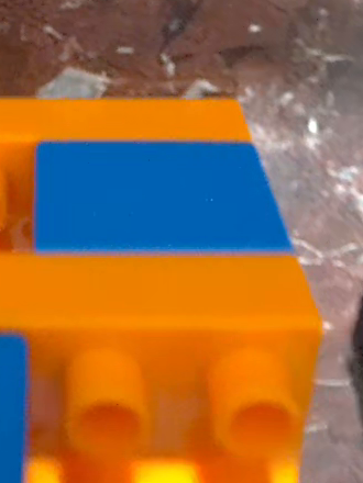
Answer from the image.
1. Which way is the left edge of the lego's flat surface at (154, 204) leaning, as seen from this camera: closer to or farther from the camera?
Closer.
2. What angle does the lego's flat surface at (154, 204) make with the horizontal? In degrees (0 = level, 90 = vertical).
82°.
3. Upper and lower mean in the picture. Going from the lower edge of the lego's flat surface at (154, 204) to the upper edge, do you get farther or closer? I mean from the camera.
Farther.
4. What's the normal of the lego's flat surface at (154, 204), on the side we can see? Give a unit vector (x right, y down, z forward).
(0.17, -0.62, -0.77)
